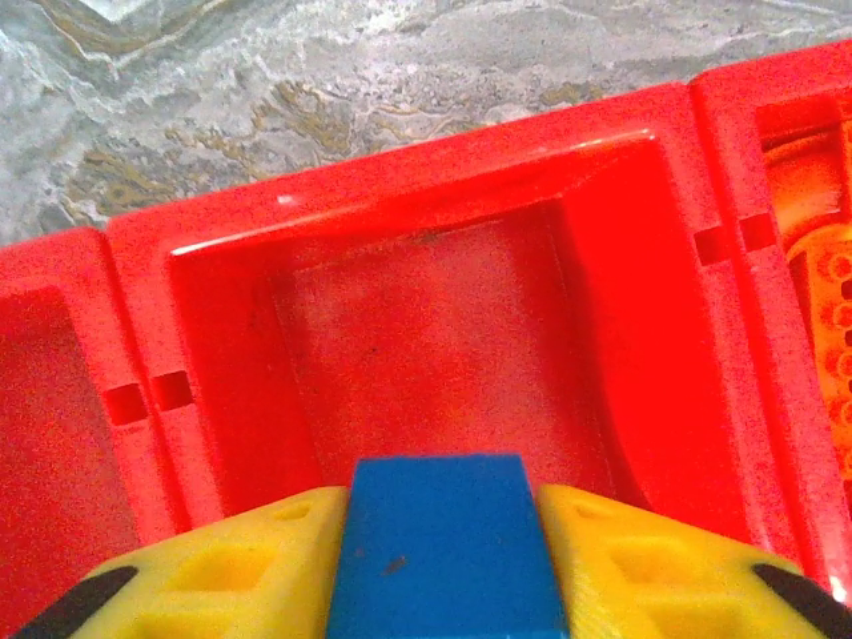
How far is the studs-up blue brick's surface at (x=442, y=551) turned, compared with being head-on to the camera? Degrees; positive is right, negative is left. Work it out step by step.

Normal (right, down, forward): (-0.05, -0.91, -0.42)
Result: -3

